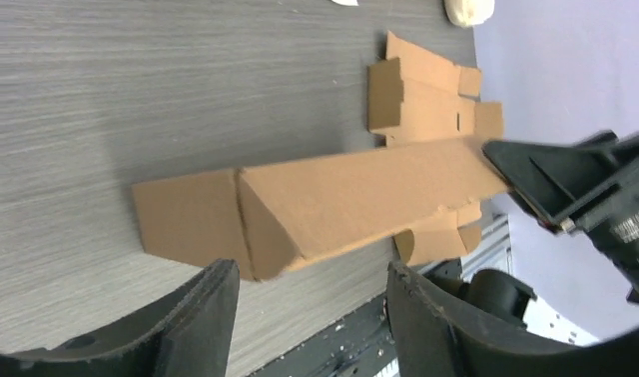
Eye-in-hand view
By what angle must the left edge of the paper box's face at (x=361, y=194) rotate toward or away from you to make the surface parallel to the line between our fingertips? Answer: turn it 23 degrees away from me
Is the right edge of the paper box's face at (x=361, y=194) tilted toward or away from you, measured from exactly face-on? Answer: away
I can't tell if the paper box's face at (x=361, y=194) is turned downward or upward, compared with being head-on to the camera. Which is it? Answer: up
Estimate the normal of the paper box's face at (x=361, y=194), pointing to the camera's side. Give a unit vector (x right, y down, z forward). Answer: x=0.39, y=-0.68, z=-0.62
